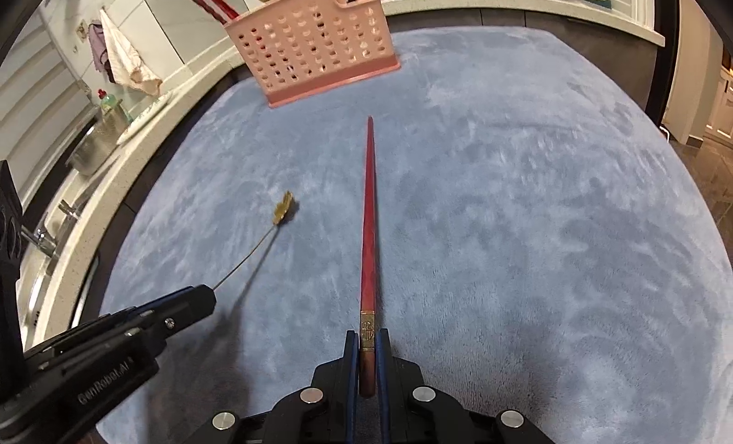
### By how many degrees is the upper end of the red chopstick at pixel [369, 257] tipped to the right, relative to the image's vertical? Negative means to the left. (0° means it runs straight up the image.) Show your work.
Ends: upper [371, 117]; lower [367, 397]
Result: 1

